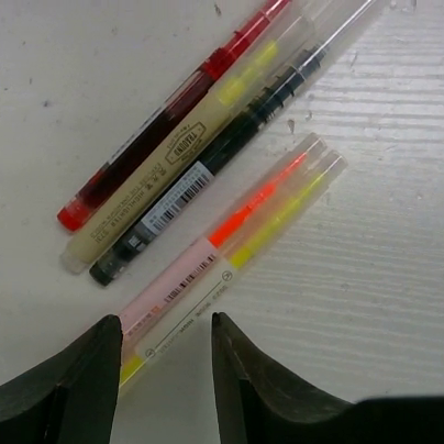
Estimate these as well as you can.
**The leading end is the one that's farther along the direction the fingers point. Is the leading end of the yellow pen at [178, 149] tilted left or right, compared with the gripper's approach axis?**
Right

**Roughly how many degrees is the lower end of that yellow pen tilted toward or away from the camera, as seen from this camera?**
7° toward

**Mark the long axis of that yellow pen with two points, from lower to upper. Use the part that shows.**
[67, 268] and [305, 15]

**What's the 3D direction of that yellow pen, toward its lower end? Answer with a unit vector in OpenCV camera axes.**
x=-0.69, y=0.72, z=-0.06

